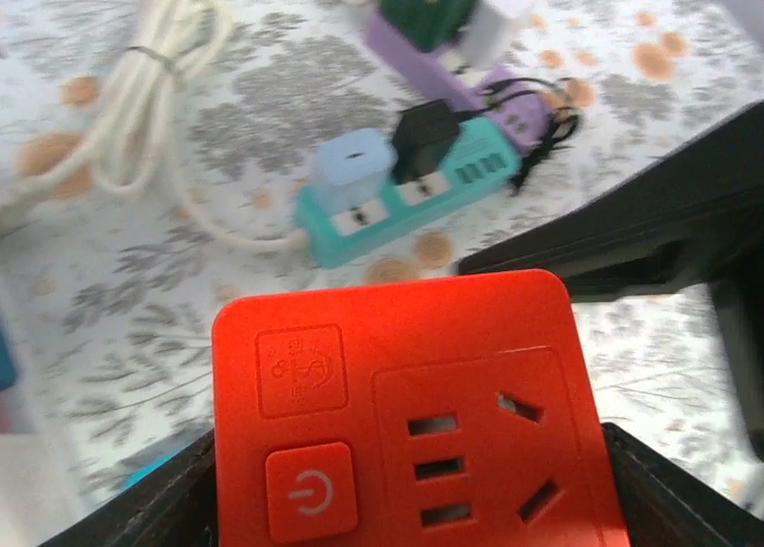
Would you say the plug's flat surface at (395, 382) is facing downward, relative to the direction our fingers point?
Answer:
no
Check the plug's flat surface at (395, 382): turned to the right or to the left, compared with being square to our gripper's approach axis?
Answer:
right
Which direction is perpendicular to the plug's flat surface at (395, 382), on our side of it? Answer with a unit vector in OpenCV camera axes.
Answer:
x=0.10, y=-0.30, z=-0.95
